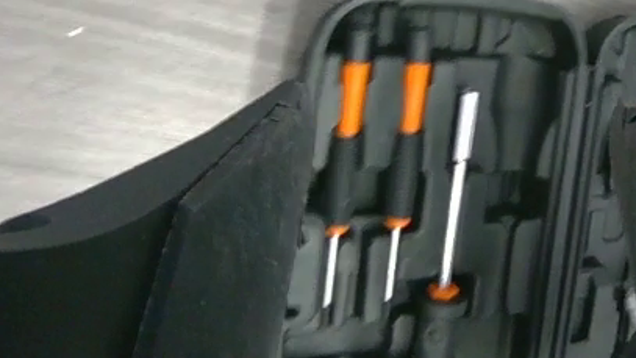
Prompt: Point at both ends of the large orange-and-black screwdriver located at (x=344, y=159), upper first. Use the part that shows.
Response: (x=363, y=21) and (x=324, y=308)

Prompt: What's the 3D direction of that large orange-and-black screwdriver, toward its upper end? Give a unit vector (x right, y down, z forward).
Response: [0.10, -0.94, -0.32]

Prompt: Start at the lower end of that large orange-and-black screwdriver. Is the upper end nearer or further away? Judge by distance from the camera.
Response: nearer

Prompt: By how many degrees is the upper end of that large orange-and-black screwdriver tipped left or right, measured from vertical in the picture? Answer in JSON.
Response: {"direction": "right", "degrees": 8}

